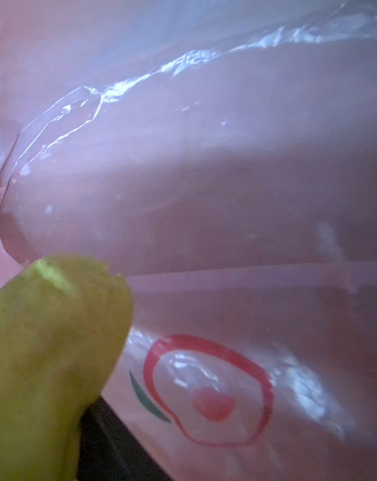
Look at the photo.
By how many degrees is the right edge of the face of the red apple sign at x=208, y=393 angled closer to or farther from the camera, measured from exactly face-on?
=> Closer to the camera by 7°
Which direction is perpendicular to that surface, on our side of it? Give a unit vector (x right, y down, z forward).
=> (-0.14, -0.18, -0.97)
